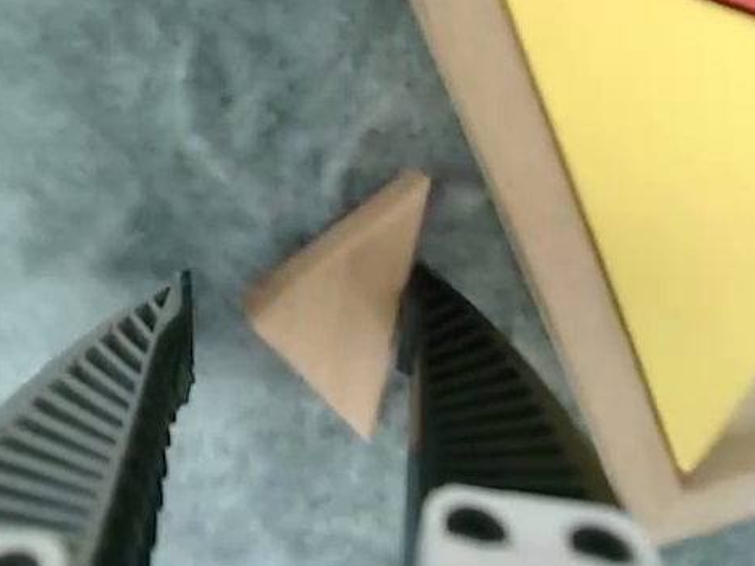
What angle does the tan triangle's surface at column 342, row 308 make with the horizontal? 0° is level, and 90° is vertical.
11°
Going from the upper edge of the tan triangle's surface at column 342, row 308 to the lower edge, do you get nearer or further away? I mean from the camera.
further away
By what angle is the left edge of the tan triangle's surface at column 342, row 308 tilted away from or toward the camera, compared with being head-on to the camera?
toward by 17°
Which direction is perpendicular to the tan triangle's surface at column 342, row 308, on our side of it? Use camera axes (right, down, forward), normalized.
[0.29, 0.49, -0.82]
